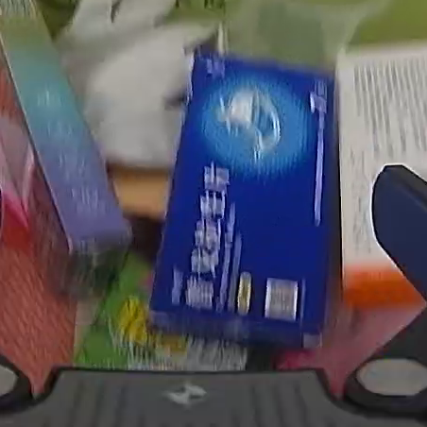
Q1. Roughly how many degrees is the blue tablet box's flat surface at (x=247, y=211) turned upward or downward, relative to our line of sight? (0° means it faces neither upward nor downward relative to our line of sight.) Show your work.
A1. Normal (right, down, forward): (0.14, -0.41, -0.90)
Result: Upward by 25°

